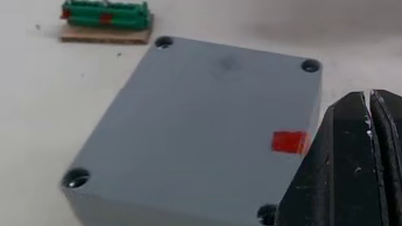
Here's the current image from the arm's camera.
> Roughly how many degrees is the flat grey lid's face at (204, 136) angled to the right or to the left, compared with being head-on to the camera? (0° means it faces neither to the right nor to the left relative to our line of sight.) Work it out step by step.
Normal (right, down, forward): x=-0.09, y=-0.63, z=-0.77
Result: 7° to the left.
